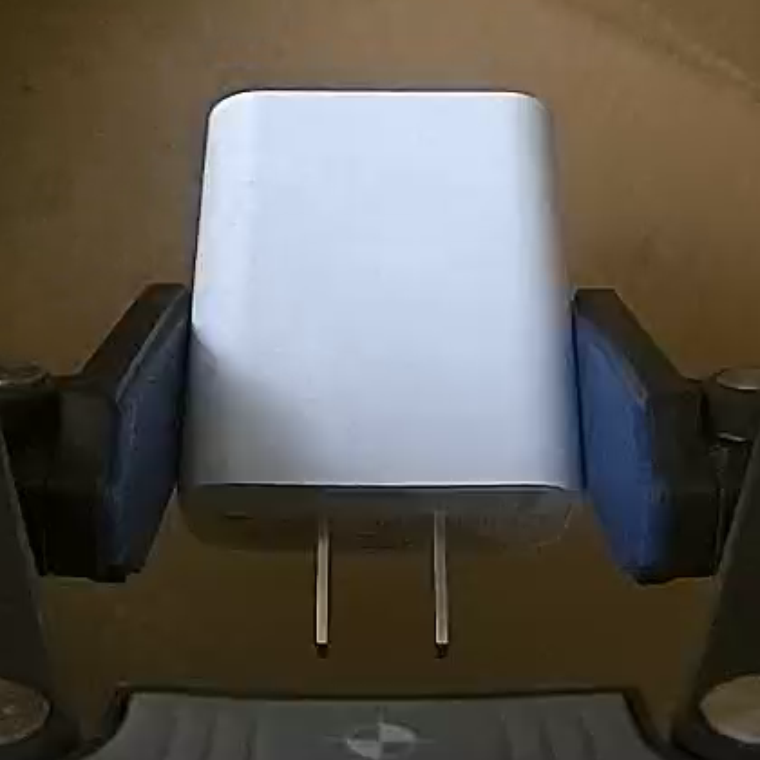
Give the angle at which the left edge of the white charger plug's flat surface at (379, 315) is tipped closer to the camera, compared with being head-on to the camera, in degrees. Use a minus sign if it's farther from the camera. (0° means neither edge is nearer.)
-1

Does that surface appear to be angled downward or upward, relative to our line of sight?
Upward

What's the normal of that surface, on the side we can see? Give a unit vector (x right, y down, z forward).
x=-0.02, y=-0.41, z=-0.91

